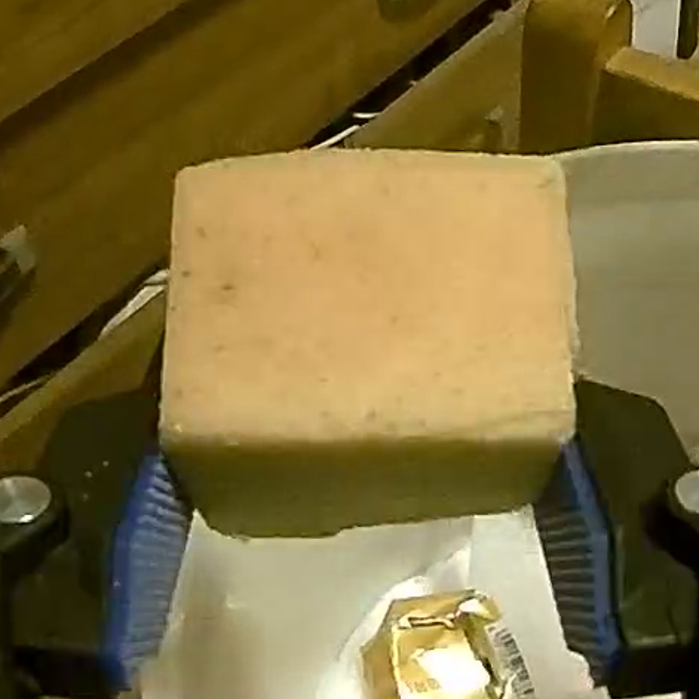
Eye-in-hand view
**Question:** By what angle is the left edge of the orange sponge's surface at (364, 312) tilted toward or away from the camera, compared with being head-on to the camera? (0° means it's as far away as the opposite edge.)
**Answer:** 0 degrees

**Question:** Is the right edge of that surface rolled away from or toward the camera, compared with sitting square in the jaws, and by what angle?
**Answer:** 0 degrees

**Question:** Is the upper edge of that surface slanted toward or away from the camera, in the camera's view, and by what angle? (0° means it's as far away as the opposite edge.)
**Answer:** 25 degrees away

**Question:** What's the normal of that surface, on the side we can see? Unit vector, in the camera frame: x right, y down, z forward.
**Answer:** x=-0.01, y=-0.39, z=-0.92

